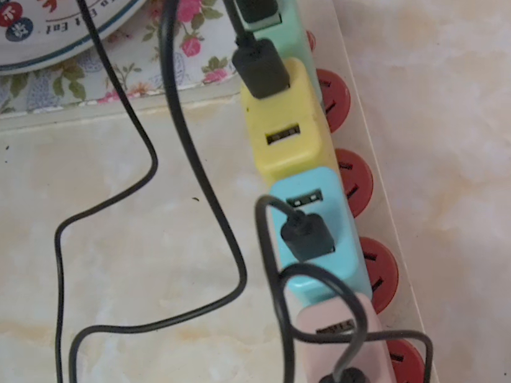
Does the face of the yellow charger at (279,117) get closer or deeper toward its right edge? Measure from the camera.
closer
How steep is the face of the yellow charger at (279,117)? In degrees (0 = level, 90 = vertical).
6 deg
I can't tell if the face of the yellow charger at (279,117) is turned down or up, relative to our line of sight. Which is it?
up
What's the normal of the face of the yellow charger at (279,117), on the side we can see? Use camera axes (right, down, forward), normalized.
[-0.40, -0.44, -0.80]
